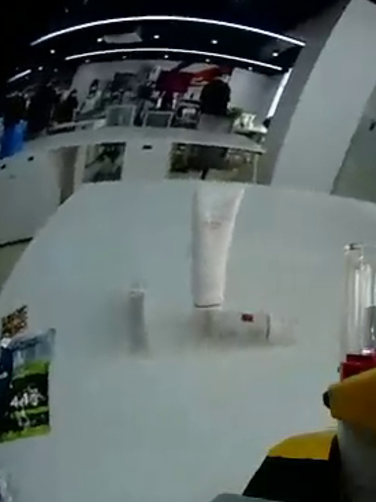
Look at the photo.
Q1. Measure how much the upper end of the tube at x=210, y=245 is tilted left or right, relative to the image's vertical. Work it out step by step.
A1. Ends: upper x=218, y=184; lower x=207, y=307
Result: right by 5 deg

